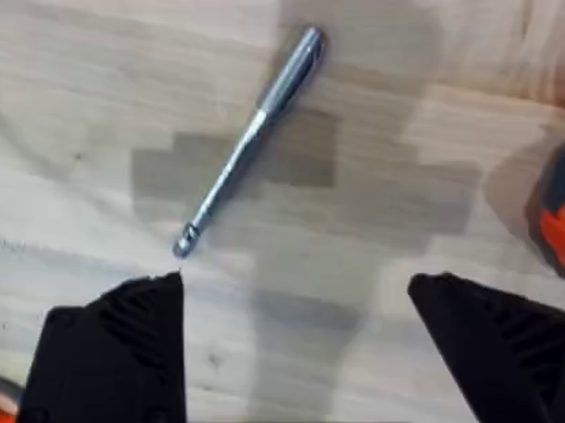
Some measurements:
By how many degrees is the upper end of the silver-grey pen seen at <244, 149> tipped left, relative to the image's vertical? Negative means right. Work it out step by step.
Ends: upper <321, 29>; lower <176, 256>
Result: -33

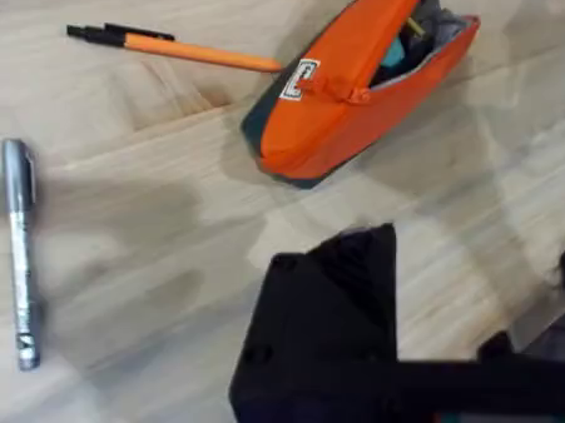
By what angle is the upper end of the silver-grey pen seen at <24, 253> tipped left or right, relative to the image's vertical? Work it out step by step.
Ends: upper <22, 140>; lower <26, 370>
Result: Left by 1°.

